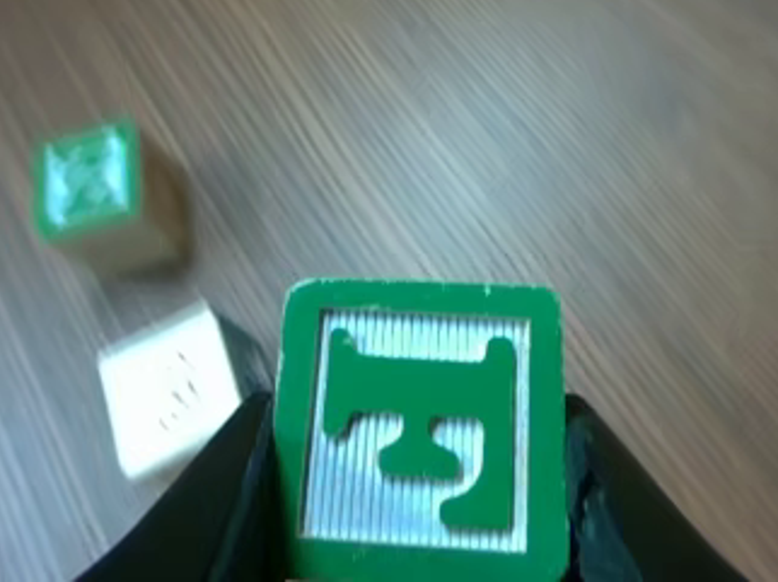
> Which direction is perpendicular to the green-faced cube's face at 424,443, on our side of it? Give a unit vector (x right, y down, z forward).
(-0.11, -0.23, -0.97)
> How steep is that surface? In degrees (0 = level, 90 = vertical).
9°
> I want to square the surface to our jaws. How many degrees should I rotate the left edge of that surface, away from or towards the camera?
turn it towards the camera by 4°
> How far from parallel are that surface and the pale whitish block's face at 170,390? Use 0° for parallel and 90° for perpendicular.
3°
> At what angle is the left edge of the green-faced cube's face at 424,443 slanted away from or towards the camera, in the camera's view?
away by 4°
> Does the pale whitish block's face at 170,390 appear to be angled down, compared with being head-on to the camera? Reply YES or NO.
NO
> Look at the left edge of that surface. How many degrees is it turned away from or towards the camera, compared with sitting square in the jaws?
away by 6°
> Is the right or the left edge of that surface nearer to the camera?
right
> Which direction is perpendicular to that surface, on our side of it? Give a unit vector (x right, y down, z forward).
(-0.14, -0.26, -0.95)
